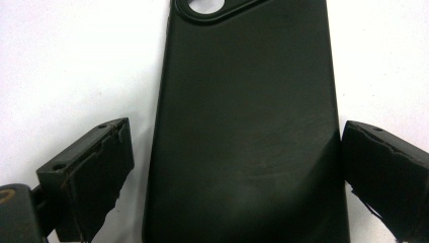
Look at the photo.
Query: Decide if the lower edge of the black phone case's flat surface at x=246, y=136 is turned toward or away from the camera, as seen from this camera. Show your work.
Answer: Normal (right, down, forward): [0.01, -0.23, -0.97]
Result: toward the camera
